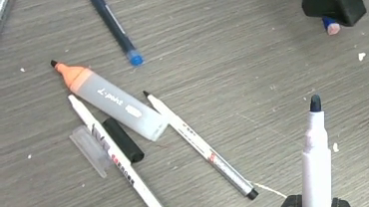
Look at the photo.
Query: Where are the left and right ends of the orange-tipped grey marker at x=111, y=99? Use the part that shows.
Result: x=51, y=61 and x=162, y=133
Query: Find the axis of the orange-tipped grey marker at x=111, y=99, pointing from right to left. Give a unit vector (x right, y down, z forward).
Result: x=-0.81, y=-0.55, z=0.19
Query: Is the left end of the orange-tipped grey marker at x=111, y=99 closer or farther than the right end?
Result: Farther
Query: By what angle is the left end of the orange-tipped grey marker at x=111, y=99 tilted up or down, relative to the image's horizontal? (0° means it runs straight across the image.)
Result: Up by 33°
